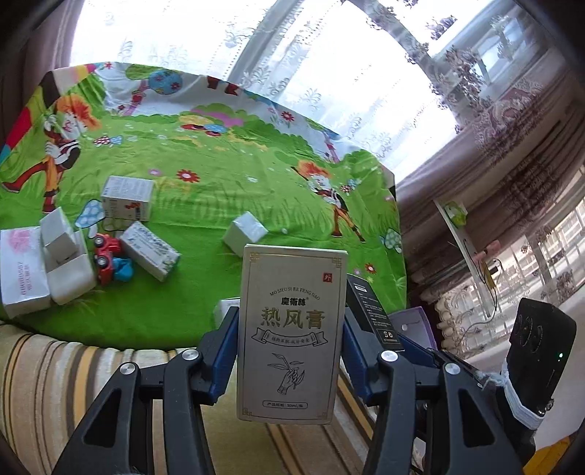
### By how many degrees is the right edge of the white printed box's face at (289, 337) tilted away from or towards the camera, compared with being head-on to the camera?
Away by 1 degree

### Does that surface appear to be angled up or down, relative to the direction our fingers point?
Up

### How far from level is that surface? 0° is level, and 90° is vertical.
39 degrees

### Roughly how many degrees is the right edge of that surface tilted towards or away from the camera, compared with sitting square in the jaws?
0 degrees

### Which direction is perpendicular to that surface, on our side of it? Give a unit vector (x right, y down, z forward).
x=0.03, y=-0.22, z=-0.98

